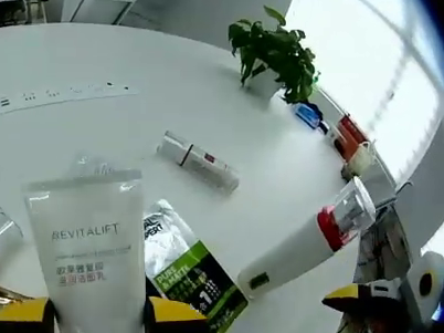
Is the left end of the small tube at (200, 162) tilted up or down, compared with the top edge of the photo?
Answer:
Up.
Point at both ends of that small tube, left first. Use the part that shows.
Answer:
(161, 141) and (238, 184)
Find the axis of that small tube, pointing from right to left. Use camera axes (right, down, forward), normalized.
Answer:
(-0.87, -0.48, -0.14)
